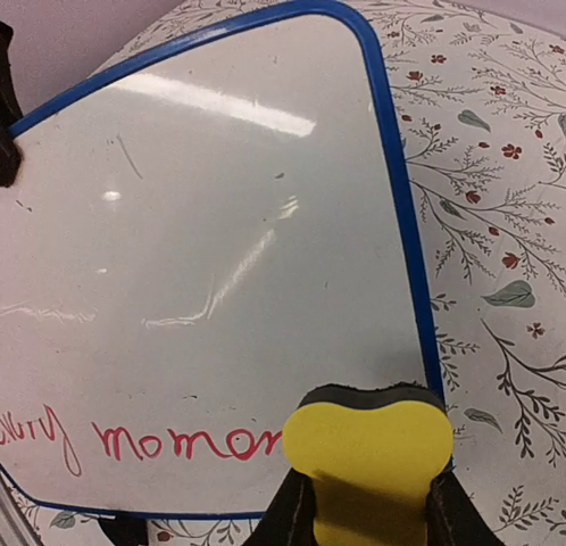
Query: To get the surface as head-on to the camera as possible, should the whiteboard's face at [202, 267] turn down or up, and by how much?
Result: turn it up by 22°
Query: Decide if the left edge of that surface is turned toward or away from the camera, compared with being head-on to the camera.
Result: away
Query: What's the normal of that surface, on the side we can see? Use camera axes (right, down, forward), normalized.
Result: x=-0.15, y=0.36, z=-0.92
